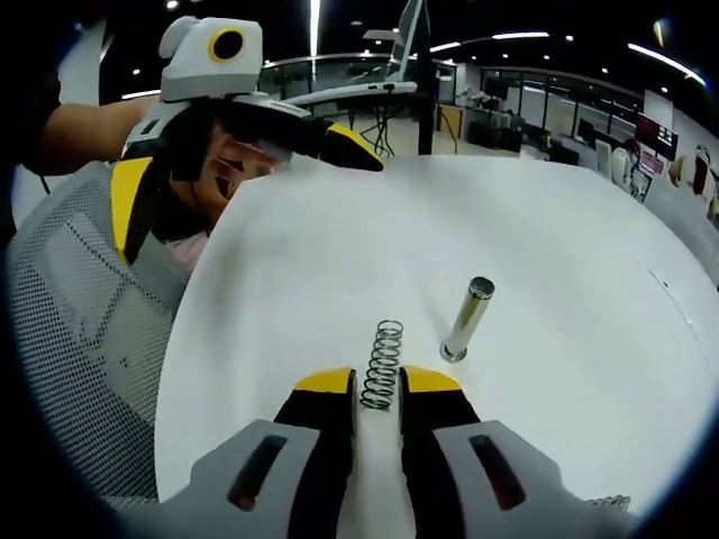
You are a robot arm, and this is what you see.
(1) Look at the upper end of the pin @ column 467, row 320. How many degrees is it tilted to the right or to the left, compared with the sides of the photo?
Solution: 24 deg right
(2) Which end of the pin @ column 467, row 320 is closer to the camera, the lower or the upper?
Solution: upper
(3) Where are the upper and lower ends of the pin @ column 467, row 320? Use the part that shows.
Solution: column 485, row 277 and column 447, row 361
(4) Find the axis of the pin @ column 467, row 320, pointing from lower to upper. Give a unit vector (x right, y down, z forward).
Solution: (-0.08, -0.73, -0.68)
